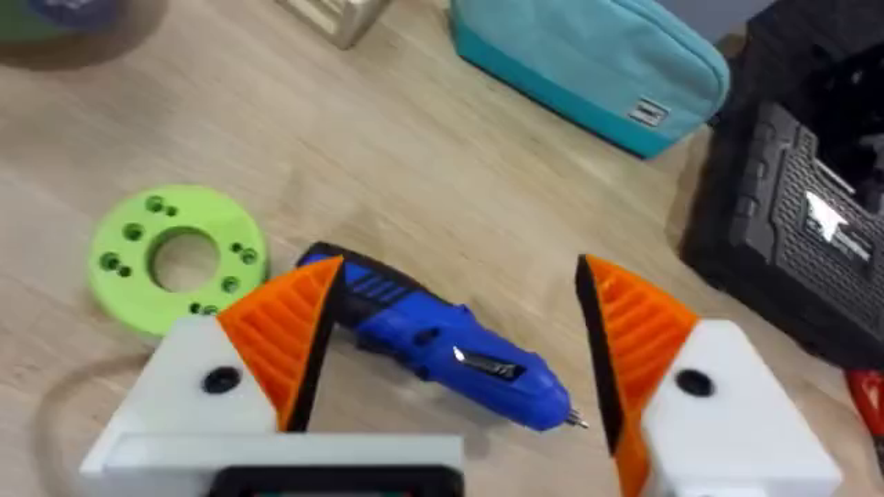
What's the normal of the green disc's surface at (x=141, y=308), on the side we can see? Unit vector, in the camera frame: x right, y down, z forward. [0.36, -0.19, -0.91]
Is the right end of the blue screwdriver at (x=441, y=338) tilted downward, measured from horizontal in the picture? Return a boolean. True
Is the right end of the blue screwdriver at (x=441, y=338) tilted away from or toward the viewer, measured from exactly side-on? Away.
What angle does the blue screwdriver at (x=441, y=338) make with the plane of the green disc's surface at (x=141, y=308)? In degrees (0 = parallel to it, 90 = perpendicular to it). 7 deg.
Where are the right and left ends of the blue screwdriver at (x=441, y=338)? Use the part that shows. (x=585, y=431) and (x=305, y=251)
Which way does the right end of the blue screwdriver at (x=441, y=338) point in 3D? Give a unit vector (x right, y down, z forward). [0.83, 0.55, 0.09]
